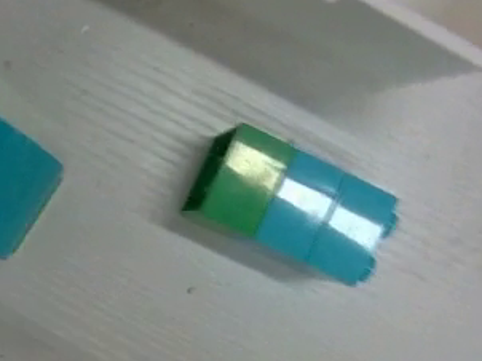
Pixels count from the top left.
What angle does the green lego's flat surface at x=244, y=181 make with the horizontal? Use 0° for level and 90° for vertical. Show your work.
Normal (right, down, forward): [0.27, -0.03, -0.96]
Up: [0.29, -0.05, -0.95]
Result: 2°

